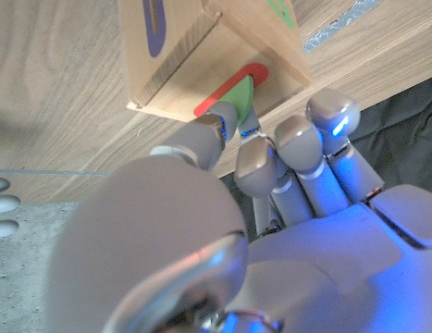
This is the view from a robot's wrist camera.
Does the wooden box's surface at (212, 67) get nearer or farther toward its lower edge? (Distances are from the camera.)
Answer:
farther
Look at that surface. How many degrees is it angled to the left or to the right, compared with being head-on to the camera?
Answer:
right by 8°
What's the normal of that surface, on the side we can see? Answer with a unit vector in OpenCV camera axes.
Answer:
x=0.16, y=0.93, z=-0.34
